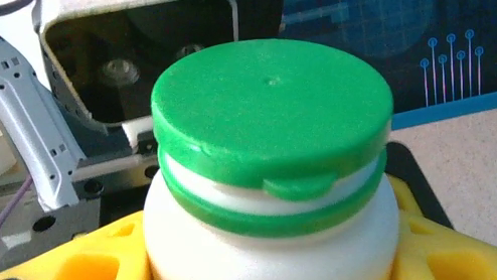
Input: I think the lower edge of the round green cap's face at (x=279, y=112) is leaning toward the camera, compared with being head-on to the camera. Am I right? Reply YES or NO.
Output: YES
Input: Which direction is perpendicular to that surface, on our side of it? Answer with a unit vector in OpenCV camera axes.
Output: [-0.02, -0.79, -0.61]
